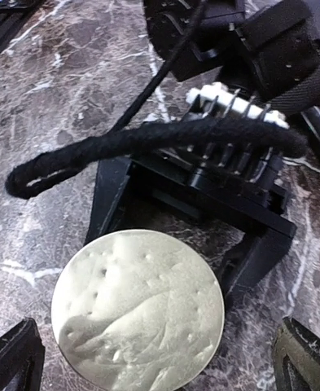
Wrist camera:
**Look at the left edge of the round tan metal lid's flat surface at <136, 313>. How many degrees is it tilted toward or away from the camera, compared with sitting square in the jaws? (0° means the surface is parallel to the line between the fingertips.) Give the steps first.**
Normal (right, down, forward): x=0.14, y=-0.51, z=-0.85
Line between the fingertips: x=1.00, y=-0.01, z=0.00
Result: 8° toward.

